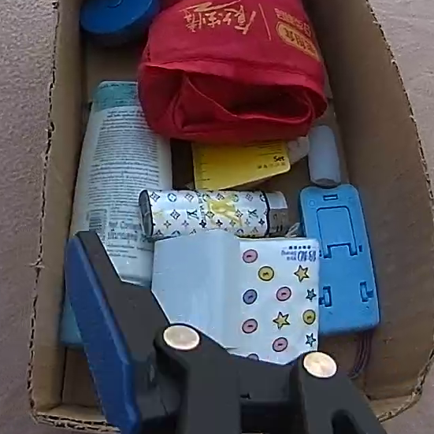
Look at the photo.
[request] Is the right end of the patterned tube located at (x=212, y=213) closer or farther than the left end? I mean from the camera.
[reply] Farther.
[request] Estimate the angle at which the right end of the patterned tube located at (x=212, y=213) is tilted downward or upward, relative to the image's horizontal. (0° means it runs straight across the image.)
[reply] 1 degree down.
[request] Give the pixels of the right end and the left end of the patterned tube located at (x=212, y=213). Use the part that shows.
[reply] (x=286, y=214) and (x=137, y=211)
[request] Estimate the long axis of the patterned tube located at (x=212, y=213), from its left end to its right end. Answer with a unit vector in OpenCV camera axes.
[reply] [0.83, 0.03, 0.56]
